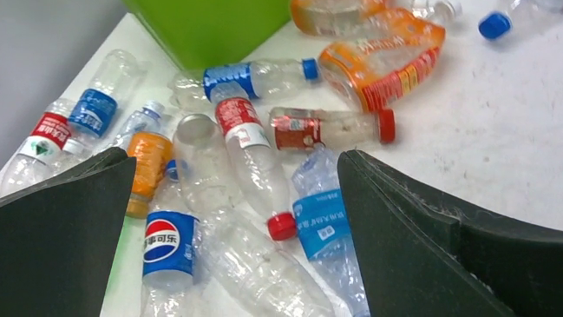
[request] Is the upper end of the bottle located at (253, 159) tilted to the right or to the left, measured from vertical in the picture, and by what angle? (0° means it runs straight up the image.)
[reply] 22° left
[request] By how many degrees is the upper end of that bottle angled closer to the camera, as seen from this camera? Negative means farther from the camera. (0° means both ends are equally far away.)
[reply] -22
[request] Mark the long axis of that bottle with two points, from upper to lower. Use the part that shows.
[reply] (223, 82) and (285, 239)
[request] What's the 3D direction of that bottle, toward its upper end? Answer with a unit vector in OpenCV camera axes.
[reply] x=-0.38, y=-0.86, z=0.34
